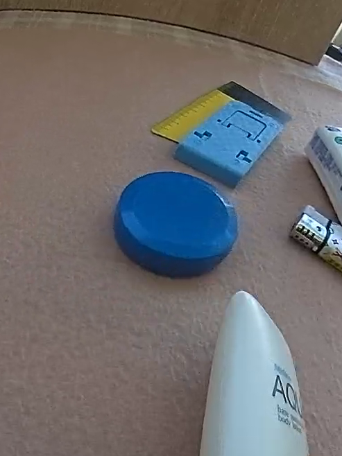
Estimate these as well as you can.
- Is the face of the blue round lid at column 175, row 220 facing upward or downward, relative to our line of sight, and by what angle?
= 43° up
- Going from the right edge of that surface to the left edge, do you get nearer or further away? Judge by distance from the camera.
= Nearer
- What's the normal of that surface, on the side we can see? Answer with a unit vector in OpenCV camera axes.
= (0.22, -0.65, -0.73)
